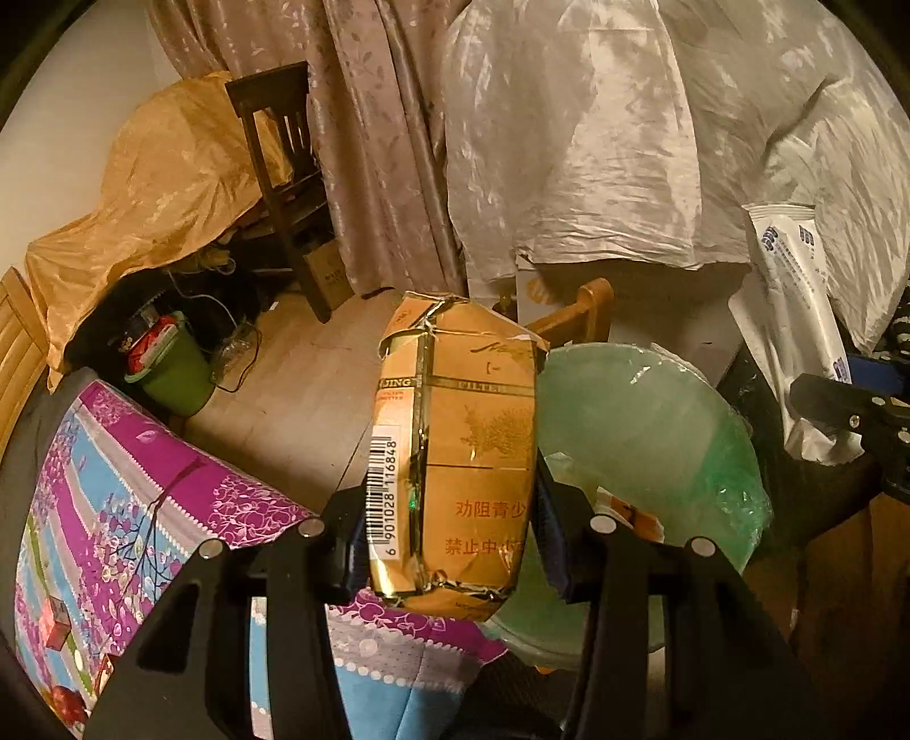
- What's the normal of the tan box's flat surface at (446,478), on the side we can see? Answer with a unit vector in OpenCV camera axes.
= [0.18, -0.31, -0.93]
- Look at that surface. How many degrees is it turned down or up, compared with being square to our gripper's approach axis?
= 33° up
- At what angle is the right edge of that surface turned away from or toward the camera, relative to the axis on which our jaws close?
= 10° away
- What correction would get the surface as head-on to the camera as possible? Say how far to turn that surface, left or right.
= turn it 9° left
